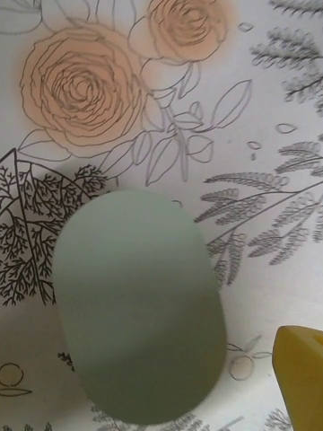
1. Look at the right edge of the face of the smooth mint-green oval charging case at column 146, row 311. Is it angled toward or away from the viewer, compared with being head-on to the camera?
away
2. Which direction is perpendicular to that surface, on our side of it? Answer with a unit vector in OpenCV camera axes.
x=0.21, y=0.06, z=-0.97
